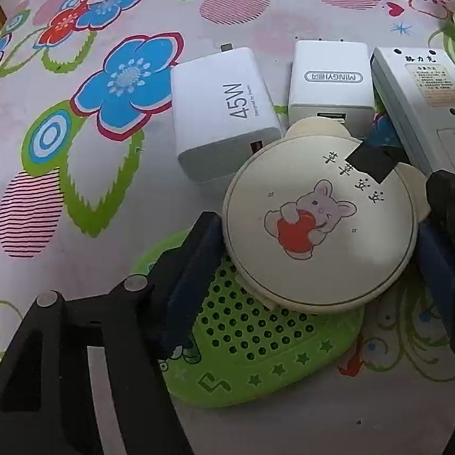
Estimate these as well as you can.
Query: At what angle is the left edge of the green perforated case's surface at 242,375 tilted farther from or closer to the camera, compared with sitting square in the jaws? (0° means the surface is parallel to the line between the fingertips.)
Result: Closer by 1°.
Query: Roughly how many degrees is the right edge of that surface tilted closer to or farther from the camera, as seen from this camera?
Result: Closer by 11°.
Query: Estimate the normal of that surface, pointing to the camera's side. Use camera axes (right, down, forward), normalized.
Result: (-0.22, -0.34, -0.91)
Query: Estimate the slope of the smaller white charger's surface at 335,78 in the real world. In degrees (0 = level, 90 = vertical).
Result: 1°.
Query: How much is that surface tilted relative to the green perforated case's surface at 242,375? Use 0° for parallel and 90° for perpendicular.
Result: 1°.
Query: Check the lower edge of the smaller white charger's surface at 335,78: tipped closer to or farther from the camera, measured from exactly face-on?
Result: Closer.
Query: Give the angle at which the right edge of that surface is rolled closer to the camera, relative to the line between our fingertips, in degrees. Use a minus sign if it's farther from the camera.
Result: -1
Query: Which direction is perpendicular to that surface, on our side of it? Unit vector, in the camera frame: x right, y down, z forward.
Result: (-0.21, -0.34, -0.92)
